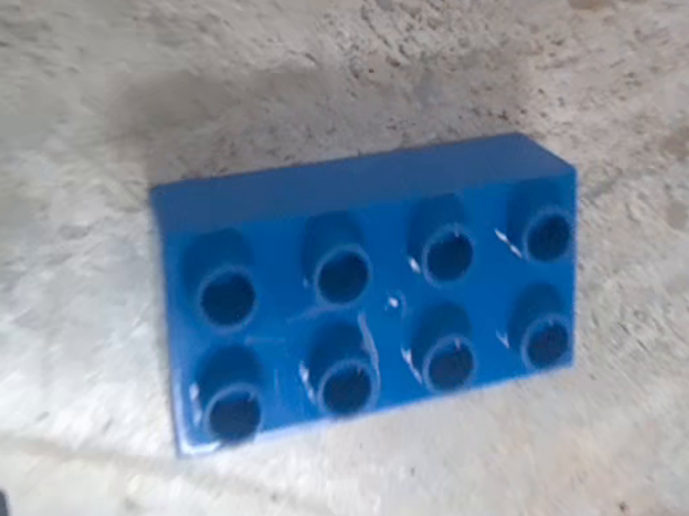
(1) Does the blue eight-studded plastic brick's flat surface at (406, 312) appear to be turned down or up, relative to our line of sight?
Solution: down
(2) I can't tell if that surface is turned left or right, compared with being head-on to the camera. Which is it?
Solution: right
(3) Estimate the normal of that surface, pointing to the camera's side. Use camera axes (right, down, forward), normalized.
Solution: [0.31, 0.32, -0.89]
